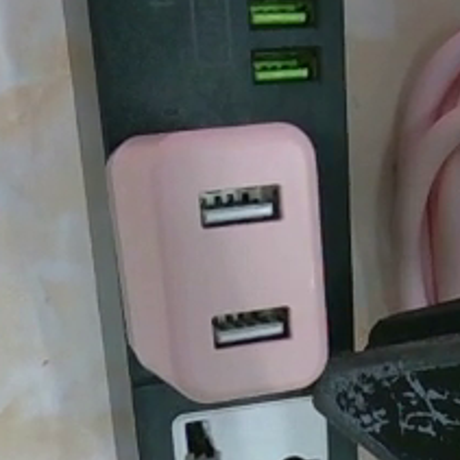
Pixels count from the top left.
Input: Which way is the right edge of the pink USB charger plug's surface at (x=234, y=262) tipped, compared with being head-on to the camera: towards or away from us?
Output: Away
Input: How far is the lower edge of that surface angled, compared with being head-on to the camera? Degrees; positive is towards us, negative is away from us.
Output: -5
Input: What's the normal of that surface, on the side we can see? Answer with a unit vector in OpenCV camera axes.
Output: x=0.24, y=0.05, z=-0.97
